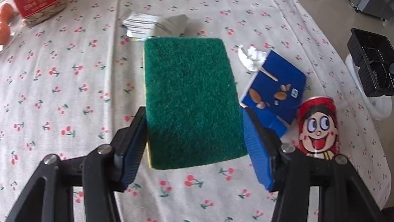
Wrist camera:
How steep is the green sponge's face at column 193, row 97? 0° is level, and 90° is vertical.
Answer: 7 deg.
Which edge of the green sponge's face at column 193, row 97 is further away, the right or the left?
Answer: The right edge.
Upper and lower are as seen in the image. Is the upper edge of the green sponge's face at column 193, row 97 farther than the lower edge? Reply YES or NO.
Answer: YES
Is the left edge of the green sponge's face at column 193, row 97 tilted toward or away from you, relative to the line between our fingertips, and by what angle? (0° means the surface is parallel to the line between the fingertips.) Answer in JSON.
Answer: {"direction": "toward", "degrees": 10}
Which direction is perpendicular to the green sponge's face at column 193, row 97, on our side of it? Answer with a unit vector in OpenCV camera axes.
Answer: (0.20, -0.25, -0.95)
